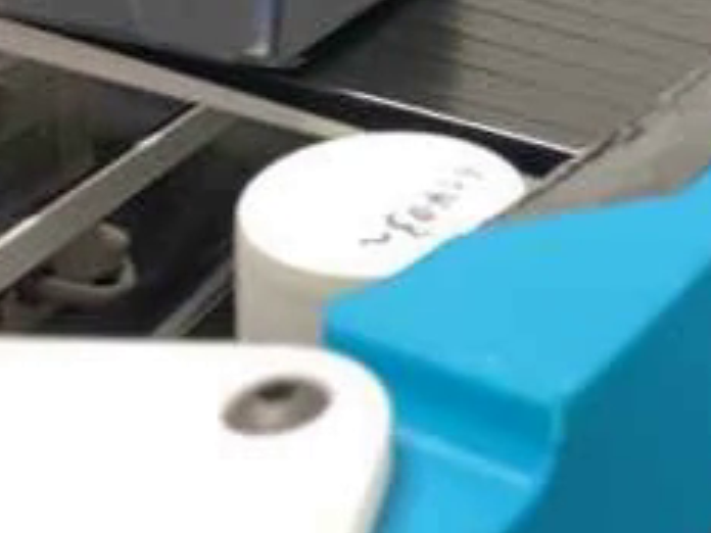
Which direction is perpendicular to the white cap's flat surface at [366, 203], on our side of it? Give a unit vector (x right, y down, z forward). [-0.03, -0.80, -0.59]
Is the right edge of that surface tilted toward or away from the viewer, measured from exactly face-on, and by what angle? 3° toward the viewer.
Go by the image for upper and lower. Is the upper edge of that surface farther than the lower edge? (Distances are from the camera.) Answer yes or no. Yes.
